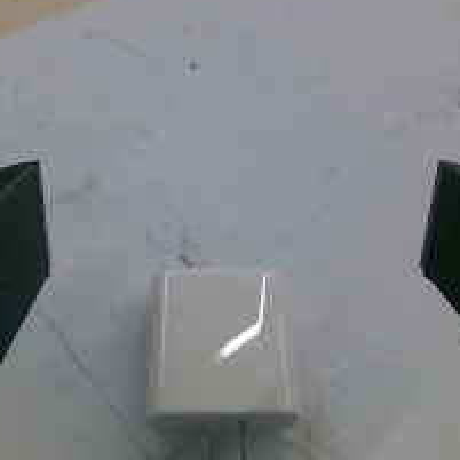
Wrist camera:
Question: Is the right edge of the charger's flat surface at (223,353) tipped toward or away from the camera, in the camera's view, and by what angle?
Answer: 4 degrees away

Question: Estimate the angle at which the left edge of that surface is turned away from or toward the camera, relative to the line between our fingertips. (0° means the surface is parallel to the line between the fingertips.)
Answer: 1 degree toward

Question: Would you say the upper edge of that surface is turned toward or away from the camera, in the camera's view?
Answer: away

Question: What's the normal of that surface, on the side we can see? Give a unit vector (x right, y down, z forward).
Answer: x=0.08, y=-0.52, z=-0.85

